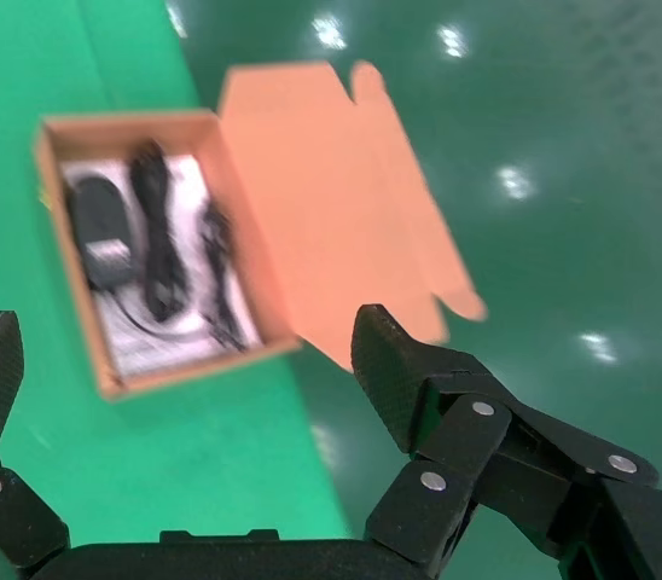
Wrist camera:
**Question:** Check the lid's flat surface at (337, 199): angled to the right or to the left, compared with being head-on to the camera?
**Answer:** Right.

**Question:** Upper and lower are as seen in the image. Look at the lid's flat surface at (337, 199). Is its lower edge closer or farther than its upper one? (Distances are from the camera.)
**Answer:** Closer.

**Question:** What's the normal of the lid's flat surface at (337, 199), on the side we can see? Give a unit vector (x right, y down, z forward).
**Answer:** [0.58, -0.29, -0.76]

